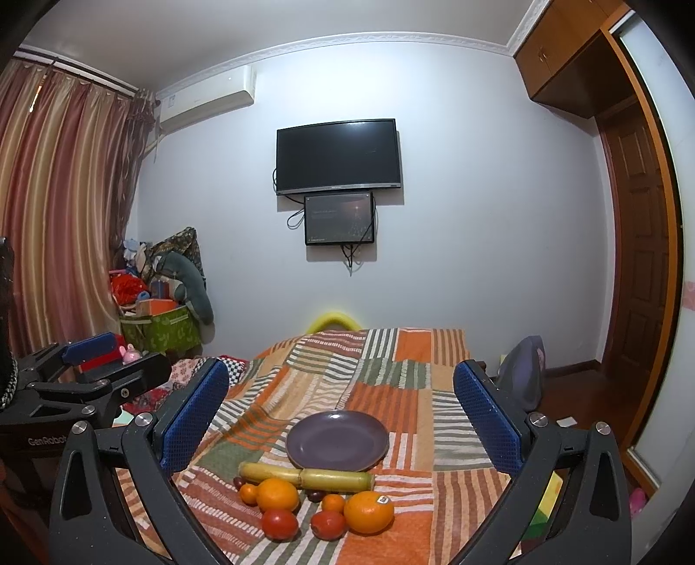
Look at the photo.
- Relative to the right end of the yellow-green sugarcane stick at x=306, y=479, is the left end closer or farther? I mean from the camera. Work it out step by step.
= Ends: left x=239, y=465; right x=374, y=484
Axis, right to left (right, down, forward): x=-0.99, y=0.03, z=0.14
Result: farther
